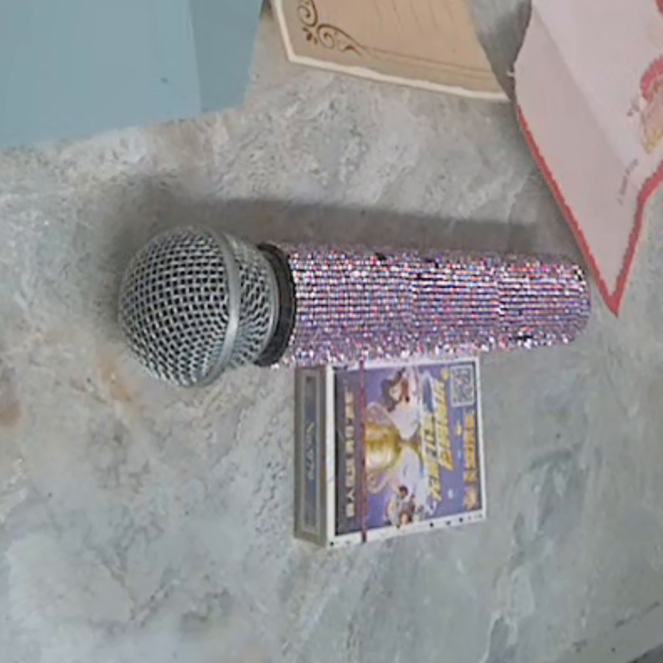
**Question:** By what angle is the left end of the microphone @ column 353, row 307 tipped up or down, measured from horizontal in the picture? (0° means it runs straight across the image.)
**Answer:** 0°

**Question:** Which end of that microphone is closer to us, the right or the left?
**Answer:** left

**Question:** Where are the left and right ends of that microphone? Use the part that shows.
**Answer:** column 119, row 307 and column 590, row 308

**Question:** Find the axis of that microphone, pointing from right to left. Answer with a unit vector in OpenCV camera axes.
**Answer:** [-0.75, 0.01, -0.66]

